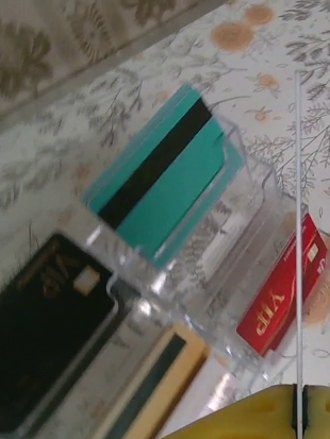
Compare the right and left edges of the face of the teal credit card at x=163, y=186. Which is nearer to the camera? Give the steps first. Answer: Normal (right, down, forward): [0.43, -0.01, -0.90]
Result: The left edge
